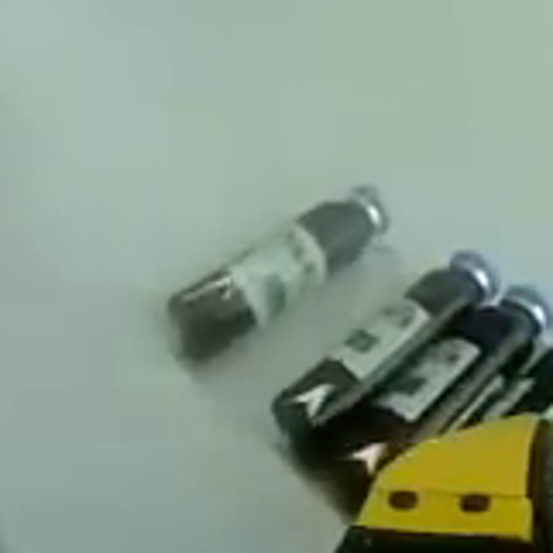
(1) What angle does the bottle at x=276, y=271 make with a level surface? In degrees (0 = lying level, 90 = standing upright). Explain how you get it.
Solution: Ends: right x=381, y=202; left x=173, y=340
Axis, left to right (right, down, forward): x=0.80, y=-0.53, z=0.28
Up: x=-0.14, y=-0.67, z=-0.73
Result: 2 deg.
